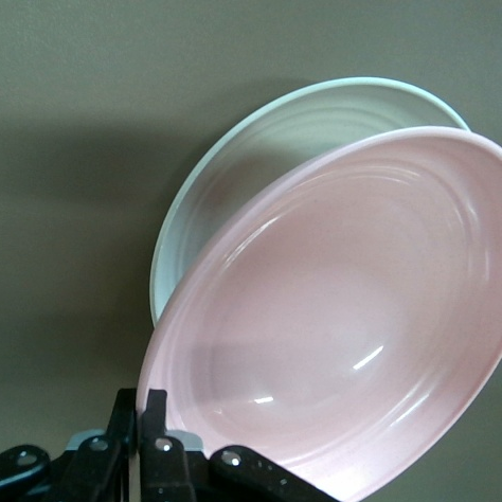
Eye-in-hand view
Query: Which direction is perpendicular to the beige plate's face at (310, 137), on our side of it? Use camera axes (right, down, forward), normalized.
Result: [0.43, 0.43, -0.79]
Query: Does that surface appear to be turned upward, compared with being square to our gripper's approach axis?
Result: no
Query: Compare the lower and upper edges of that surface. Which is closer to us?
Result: the upper edge
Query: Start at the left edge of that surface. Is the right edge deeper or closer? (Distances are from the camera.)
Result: deeper
